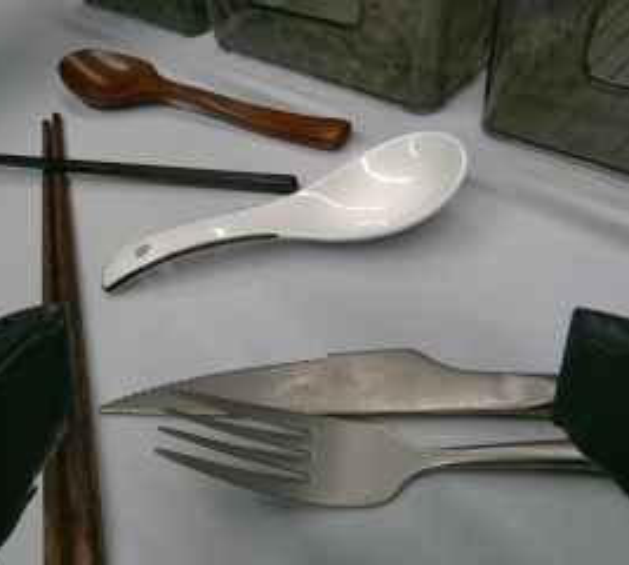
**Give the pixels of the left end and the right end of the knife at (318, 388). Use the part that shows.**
(101, 393) and (555, 381)

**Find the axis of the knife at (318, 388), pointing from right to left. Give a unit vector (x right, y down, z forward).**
[-0.99, 0.07, 0.12]

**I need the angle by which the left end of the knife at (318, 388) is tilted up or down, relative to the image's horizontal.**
Down by 1°.

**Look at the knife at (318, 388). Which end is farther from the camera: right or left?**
Left.

